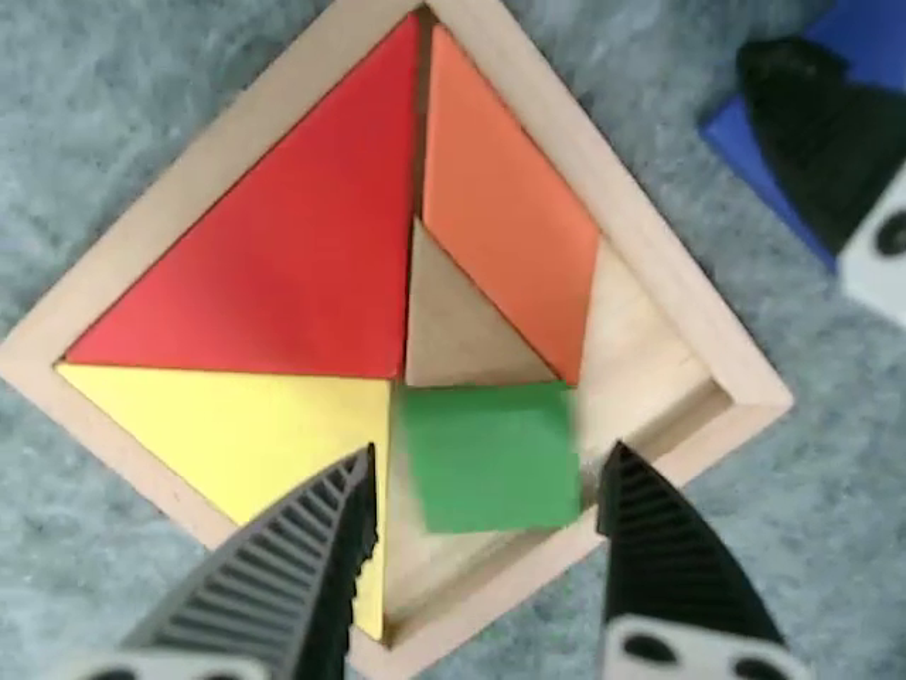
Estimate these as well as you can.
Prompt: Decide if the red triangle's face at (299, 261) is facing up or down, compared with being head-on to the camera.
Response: down

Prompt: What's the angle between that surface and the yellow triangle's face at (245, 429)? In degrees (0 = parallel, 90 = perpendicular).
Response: 0°

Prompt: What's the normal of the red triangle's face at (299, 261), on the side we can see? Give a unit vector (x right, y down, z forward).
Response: [0.04, 0.43, -0.90]

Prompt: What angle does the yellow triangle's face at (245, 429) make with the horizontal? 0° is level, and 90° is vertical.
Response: 1°

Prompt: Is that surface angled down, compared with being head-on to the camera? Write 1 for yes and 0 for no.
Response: 1

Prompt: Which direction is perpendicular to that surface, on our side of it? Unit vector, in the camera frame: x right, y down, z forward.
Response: [0.04, 0.43, -0.90]

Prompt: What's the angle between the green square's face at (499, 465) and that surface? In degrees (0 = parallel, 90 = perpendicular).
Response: 1°

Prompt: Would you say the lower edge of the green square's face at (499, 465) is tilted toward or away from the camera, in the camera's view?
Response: away

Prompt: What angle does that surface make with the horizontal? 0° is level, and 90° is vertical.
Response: 1°

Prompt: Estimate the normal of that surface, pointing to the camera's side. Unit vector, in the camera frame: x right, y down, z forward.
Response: [0.03, 0.43, -0.90]

